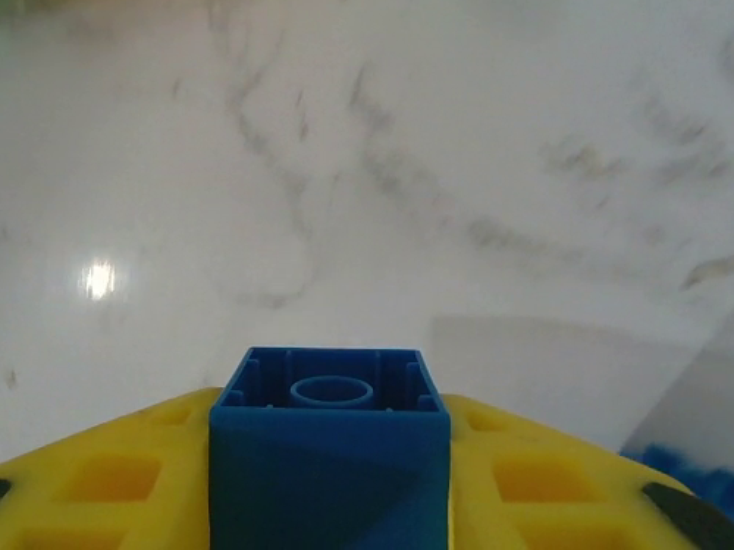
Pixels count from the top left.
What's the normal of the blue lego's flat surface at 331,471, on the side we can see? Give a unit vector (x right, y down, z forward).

x=0.07, y=0.14, z=-0.99

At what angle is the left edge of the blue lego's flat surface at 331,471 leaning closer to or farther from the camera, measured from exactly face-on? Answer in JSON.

{"direction": "none", "degrees": 0}

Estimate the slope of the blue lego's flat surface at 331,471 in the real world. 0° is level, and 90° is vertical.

11 deg.

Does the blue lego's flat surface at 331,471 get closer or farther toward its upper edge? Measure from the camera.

Closer.

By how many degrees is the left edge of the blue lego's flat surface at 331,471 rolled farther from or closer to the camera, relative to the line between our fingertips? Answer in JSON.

{"direction": "closer", "degrees": 1}

